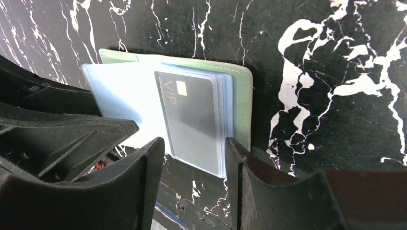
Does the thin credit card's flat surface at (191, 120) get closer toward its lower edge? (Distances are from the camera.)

No

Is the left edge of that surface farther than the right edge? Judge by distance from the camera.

Yes

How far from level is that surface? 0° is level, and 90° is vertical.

3°

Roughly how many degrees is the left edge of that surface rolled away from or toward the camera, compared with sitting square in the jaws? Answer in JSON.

{"direction": "away", "degrees": 31}

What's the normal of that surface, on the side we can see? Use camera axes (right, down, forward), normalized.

(-0.51, 0.47, -0.72)

